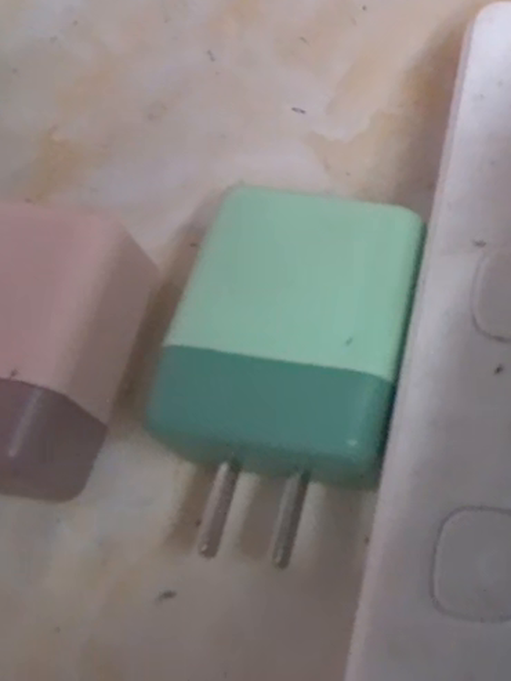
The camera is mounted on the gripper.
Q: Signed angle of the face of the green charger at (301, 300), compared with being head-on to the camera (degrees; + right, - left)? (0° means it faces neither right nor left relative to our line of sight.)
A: -16
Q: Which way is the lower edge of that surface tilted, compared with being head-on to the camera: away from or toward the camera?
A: Toward the camera
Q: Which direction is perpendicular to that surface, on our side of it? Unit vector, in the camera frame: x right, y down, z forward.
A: [-0.28, -0.40, -0.87]
